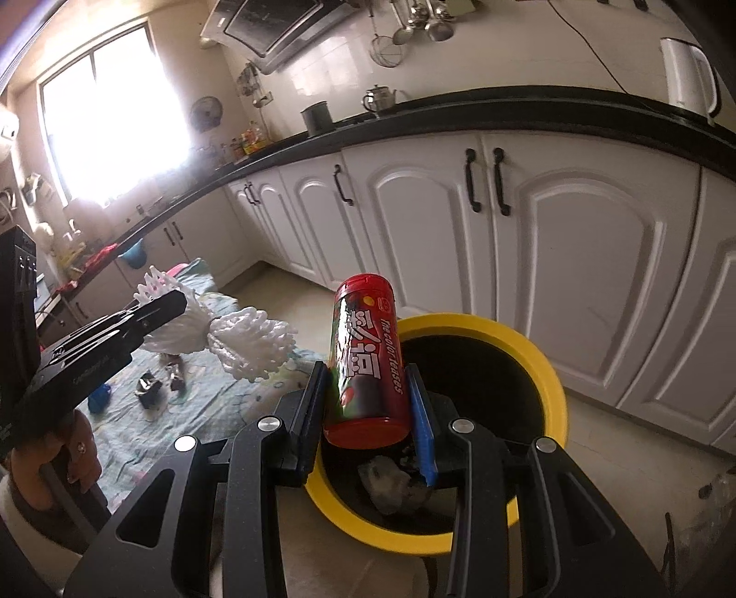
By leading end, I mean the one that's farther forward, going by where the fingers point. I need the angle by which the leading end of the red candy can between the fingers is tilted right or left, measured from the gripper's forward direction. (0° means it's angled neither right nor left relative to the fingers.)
2° left.

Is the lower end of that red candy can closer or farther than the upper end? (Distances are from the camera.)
Closer.

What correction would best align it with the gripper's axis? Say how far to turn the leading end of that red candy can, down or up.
Turn it 31° down.

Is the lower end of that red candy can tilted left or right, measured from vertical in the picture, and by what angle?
2° right.

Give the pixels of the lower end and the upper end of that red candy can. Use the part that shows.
(x=367, y=448) and (x=362, y=273)

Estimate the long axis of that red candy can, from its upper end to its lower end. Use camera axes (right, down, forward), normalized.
[0.03, 0.71, -0.71]

